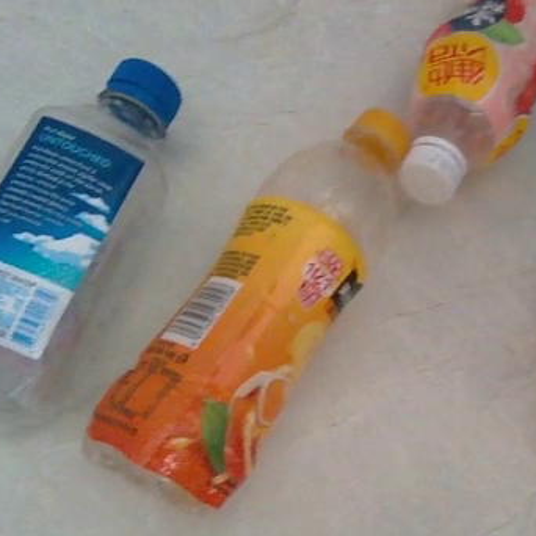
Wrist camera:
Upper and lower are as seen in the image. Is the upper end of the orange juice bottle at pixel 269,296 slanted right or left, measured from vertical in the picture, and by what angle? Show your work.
Ends: upper 390,111; lower 146,488
Result: 33° right

